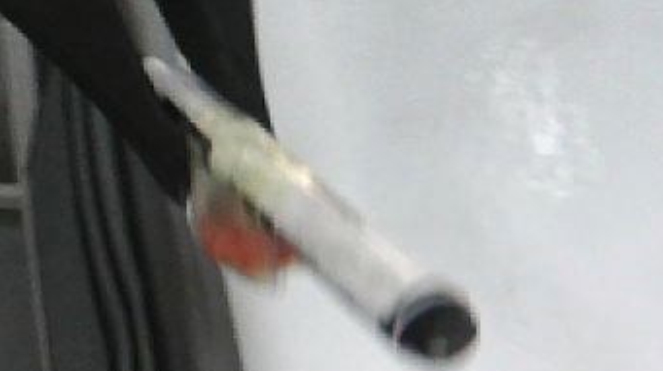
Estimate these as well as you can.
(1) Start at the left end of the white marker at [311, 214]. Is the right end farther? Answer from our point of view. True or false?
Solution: false
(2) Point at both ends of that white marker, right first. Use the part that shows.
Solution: [459, 356] and [145, 57]
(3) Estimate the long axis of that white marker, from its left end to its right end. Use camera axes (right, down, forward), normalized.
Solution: (0.47, 0.40, -0.78)
